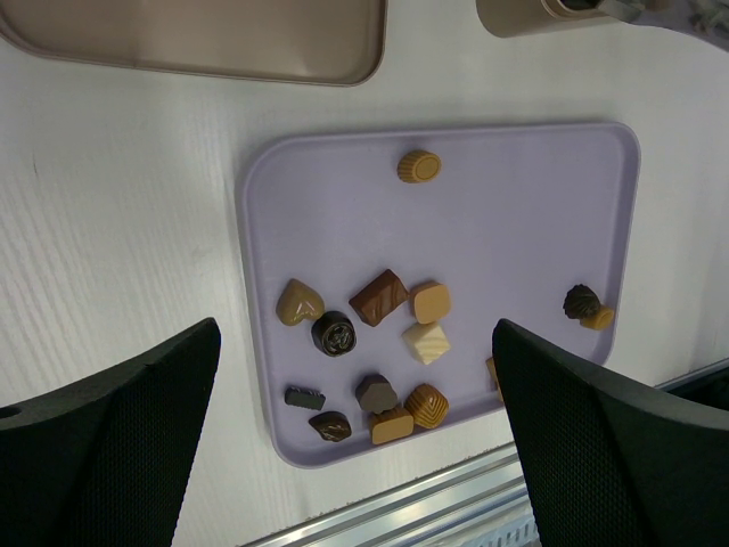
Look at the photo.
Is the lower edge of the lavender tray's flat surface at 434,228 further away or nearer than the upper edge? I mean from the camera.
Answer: further away
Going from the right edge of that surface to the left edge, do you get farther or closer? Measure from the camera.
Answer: closer
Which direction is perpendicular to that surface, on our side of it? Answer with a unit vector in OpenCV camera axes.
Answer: (0.38, 0.27, -0.88)
